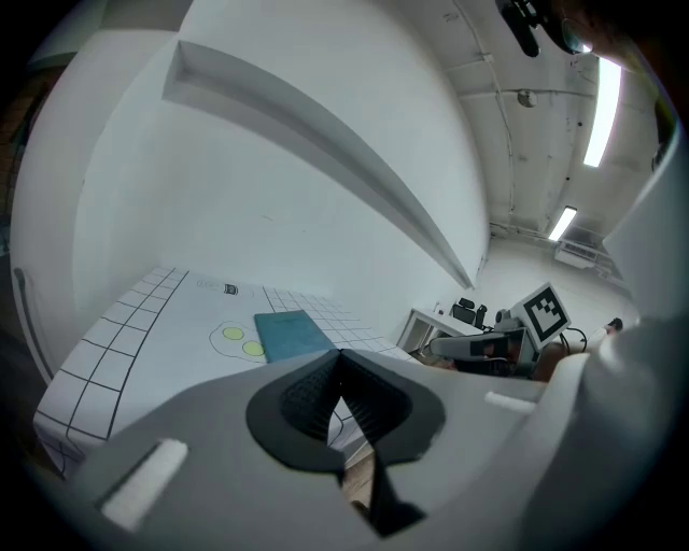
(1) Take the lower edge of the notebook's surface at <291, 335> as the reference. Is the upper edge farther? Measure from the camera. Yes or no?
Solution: Yes
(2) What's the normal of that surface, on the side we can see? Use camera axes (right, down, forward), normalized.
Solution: (0.18, -0.96, -0.23)
